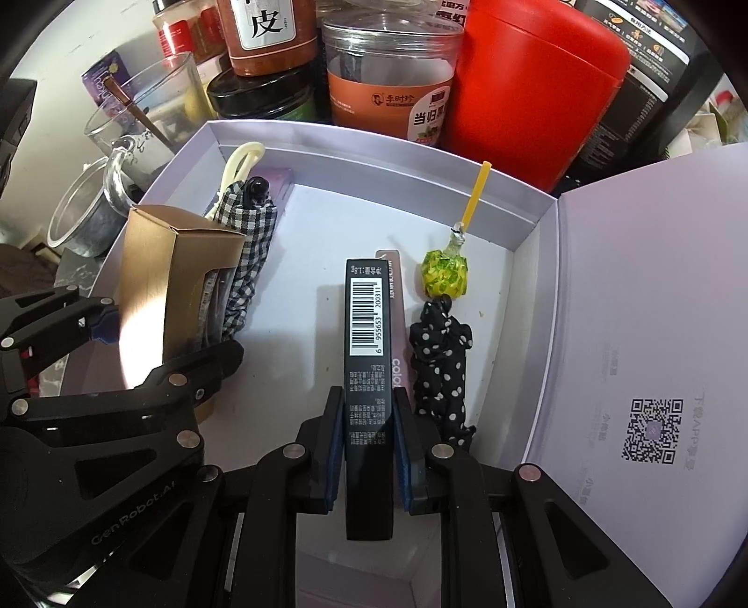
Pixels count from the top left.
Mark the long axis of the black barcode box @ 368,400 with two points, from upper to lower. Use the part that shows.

367,259 and 369,540

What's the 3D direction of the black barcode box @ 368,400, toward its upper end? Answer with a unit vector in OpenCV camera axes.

x=-0.01, y=-0.96, z=0.28

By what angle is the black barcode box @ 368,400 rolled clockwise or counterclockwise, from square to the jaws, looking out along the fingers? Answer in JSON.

{"direction": "counterclockwise", "degrees": 1}

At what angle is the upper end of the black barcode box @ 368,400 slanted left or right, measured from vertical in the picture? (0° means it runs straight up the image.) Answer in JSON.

{"direction": "none", "degrees": 0}

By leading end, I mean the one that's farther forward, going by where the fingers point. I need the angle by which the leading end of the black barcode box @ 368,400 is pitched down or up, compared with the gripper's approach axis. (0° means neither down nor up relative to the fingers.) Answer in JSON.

{"direction": "up", "degrees": 62}

